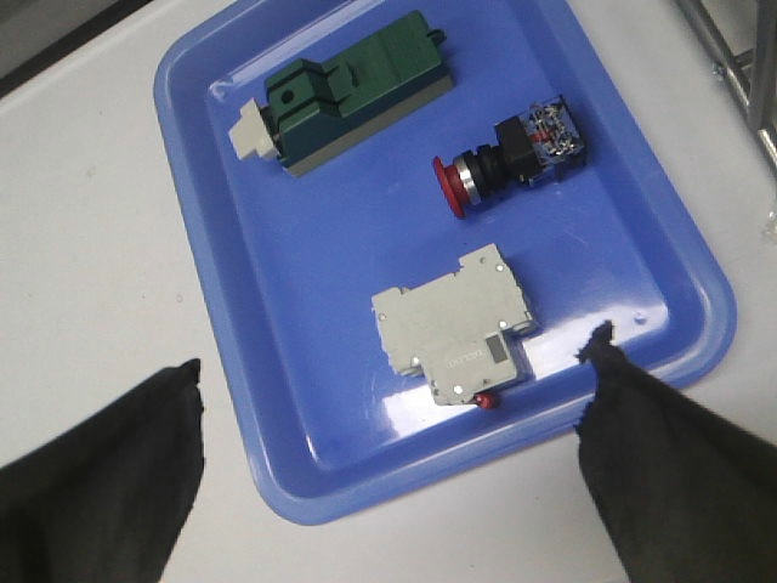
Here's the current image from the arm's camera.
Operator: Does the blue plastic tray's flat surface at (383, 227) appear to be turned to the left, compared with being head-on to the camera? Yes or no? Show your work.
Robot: Normal (right, down, forward): [-0.36, -0.17, -0.92]
Result: Yes.
